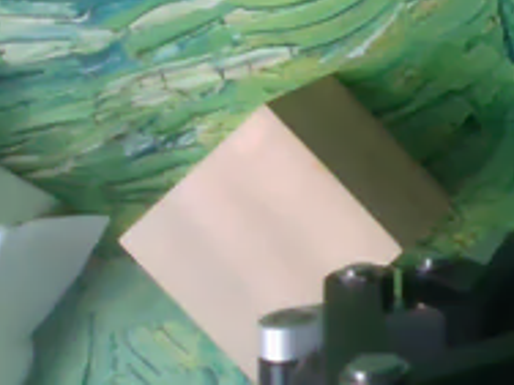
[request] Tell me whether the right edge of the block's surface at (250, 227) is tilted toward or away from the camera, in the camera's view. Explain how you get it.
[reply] Normal (right, down, forward): (-0.41, 0.21, -0.89)
Result: Toward the camera
